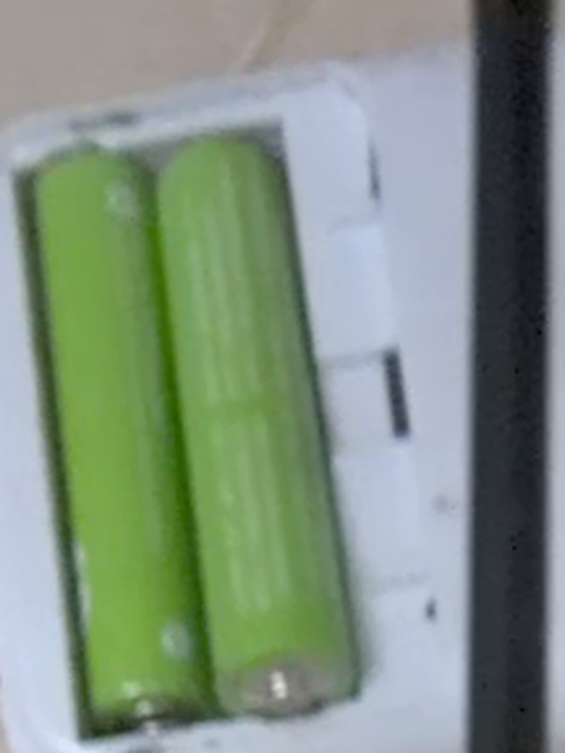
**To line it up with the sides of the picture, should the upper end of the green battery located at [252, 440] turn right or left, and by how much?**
Turn it 8° right.

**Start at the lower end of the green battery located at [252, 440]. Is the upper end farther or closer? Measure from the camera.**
Farther.

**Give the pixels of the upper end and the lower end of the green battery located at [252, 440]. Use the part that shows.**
[209, 136] and [290, 714]

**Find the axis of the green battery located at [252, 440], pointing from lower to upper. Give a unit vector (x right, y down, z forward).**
x=-0.12, y=-0.86, z=0.50

